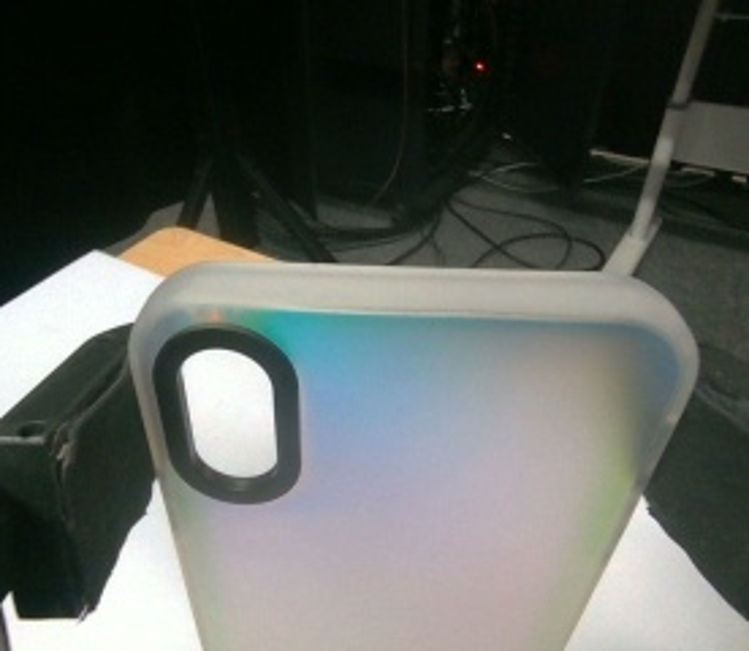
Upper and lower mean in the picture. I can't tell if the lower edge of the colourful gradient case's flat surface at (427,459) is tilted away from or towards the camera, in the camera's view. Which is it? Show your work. Normal (right, down, forward): x=0.03, y=0.50, z=-0.86
Result: Away from the camera.
